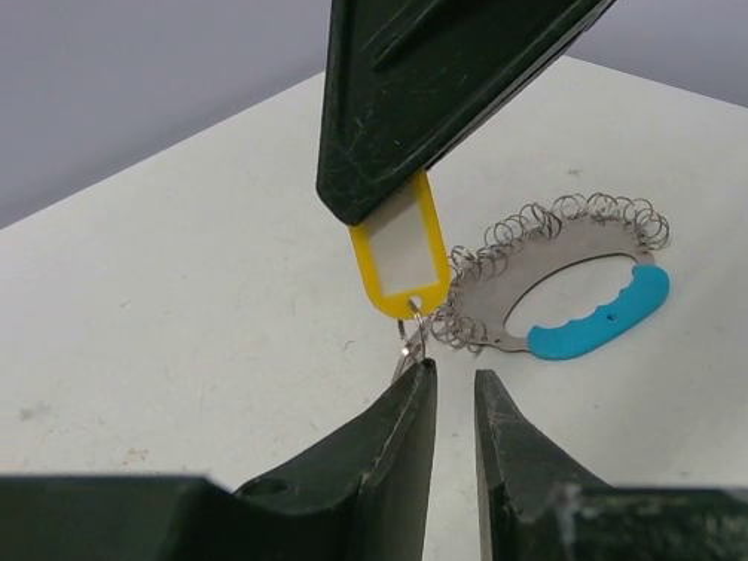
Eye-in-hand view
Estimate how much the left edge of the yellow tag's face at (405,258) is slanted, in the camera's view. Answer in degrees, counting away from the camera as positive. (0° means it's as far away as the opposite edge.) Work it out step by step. Normal (right, down, forward): [0.01, 0.19, -0.98]
Result: -3
